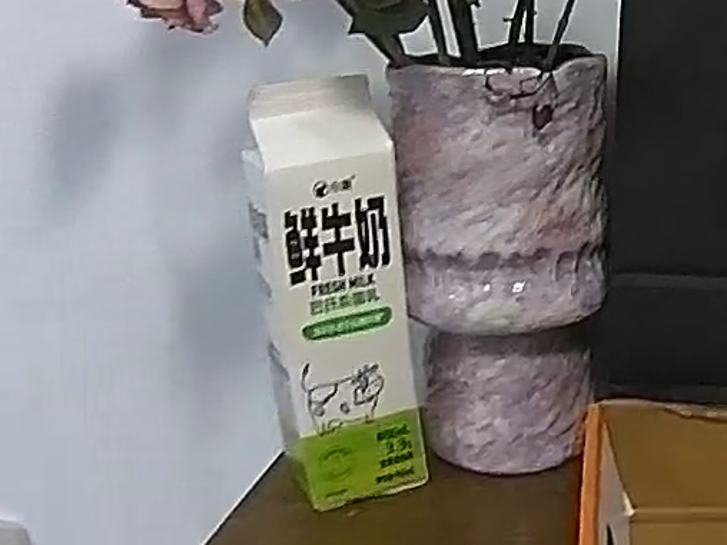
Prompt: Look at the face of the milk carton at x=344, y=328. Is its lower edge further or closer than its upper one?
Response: Further

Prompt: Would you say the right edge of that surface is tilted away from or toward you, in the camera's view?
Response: Away

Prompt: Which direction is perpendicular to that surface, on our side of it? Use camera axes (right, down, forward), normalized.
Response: [0.27, 0.23, -0.93]

